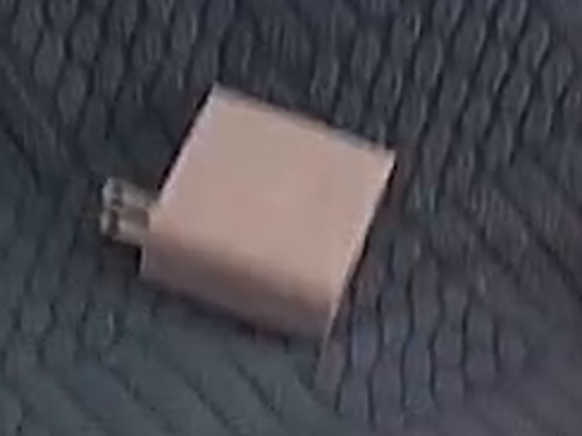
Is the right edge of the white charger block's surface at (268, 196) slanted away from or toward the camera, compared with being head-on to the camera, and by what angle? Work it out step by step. Normal (right, down, forward): [0.12, -0.52, -0.84]
Result: Away by 8°.
